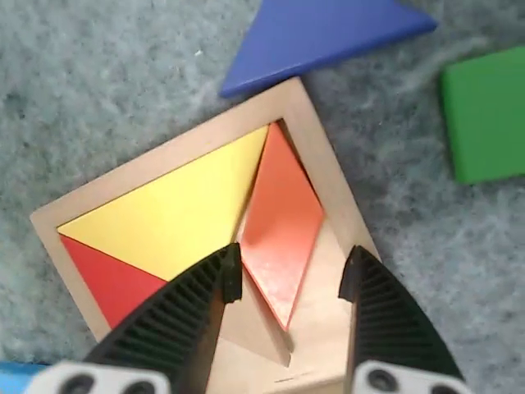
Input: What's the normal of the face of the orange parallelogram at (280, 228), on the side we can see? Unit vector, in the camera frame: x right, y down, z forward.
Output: (-0.18, 0.28, -0.94)
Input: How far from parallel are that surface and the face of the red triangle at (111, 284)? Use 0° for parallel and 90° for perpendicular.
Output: 4°
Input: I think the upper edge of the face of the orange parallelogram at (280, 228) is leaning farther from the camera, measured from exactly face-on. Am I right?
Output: no
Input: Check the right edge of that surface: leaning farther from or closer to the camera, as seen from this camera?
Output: closer
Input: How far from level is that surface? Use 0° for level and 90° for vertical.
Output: 7°
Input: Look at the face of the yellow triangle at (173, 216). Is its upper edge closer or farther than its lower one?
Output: closer
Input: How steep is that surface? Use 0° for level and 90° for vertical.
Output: 4°
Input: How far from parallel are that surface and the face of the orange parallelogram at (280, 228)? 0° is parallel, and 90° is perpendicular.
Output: 4°
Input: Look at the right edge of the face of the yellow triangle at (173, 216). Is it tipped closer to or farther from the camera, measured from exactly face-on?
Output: closer
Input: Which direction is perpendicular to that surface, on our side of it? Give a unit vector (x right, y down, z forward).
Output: (-0.23, 0.23, -0.95)
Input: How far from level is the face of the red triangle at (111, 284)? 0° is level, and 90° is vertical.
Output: 5°
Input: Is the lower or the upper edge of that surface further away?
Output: lower
